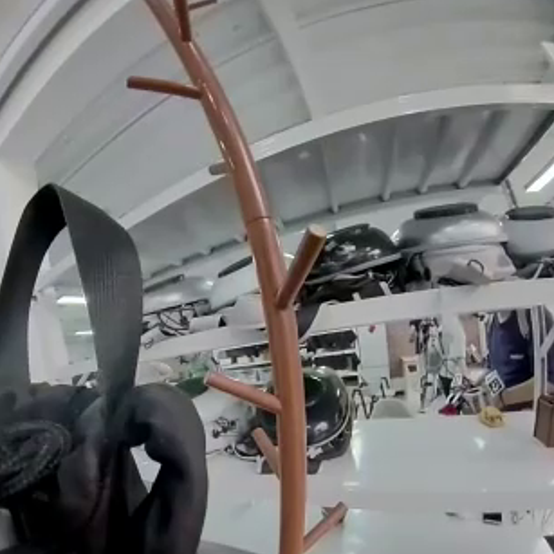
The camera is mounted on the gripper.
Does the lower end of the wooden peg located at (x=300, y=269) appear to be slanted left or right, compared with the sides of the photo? left
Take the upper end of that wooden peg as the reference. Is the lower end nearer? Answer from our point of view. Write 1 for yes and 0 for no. 0
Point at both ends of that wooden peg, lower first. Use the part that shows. (x=279, y=309) and (x=319, y=228)
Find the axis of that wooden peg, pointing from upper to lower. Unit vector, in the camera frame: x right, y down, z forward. (-0.29, 0.68, 0.67)
